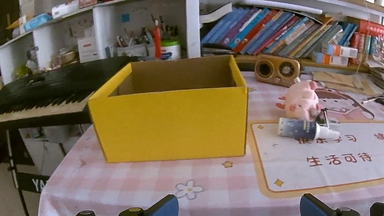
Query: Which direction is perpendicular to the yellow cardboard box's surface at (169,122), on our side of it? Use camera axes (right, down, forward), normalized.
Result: x=-0.05, y=0.43, z=-0.90
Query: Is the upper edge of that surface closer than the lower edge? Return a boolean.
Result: True
